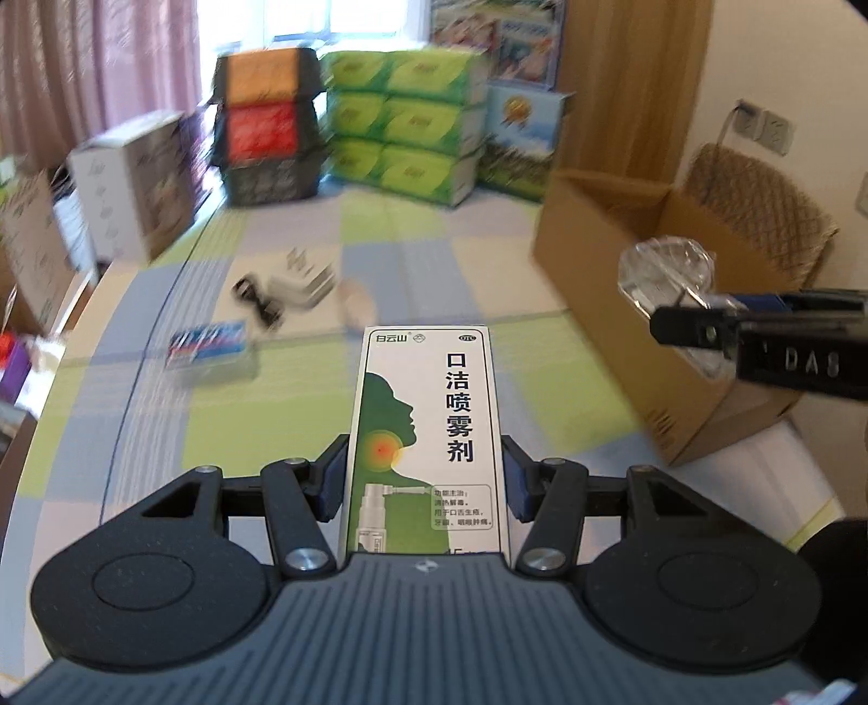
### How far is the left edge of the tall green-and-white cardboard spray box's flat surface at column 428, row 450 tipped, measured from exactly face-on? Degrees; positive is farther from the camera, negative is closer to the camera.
1

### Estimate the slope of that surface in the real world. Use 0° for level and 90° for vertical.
8 deg

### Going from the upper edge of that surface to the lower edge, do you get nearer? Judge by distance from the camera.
Yes

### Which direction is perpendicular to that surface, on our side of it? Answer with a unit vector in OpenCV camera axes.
(0.00, -0.63, -0.77)

